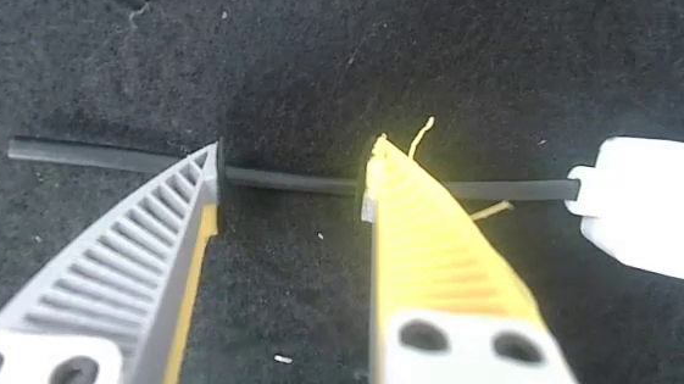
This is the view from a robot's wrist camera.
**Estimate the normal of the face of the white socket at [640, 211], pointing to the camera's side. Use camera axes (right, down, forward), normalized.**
x=-0.49, y=0.09, z=-0.87

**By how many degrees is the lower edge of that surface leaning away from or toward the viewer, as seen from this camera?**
7 degrees away

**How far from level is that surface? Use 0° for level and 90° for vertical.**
42 degrees

